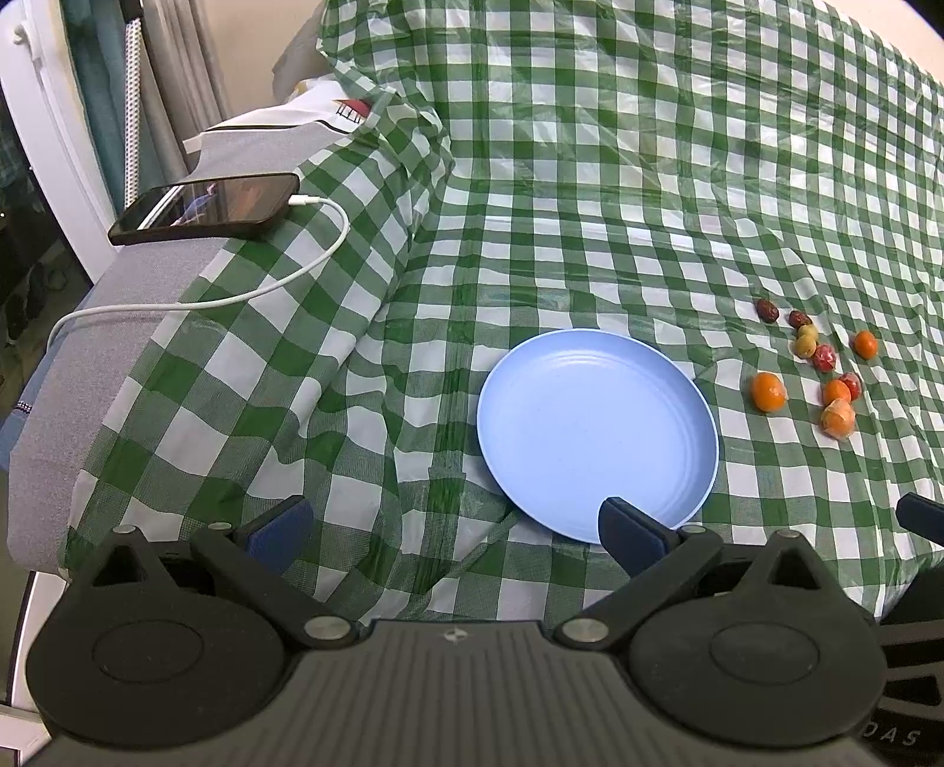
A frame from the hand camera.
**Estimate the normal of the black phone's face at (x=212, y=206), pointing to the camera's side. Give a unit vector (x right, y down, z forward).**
[0.12, -0.58, -0.81]

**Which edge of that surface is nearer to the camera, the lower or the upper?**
lower

